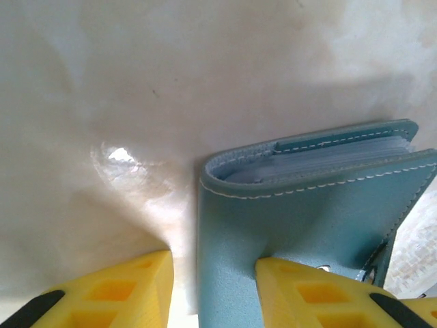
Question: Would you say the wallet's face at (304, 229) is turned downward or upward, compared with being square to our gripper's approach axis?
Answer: Down.

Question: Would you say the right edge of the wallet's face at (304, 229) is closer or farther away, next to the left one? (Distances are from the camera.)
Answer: Farther away.

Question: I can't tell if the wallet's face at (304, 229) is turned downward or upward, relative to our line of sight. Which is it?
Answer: Down.

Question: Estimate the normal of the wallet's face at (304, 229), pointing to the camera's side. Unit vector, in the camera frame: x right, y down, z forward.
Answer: x=0.25, y=0.61, z=-0.75

